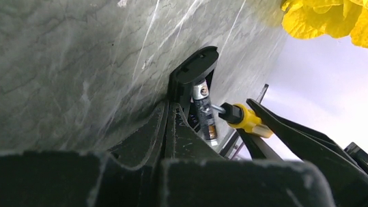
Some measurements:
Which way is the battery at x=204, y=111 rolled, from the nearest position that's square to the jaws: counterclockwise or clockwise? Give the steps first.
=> Ends: upper x=198, y=81; lower x=210, y=142
Axis, lower to upper (right, down, forward): x=-0.20, y=-0.84, z=-0.51
Fingers: x=0.01, y=-0.83, z=0.55
Result: counterclockwise
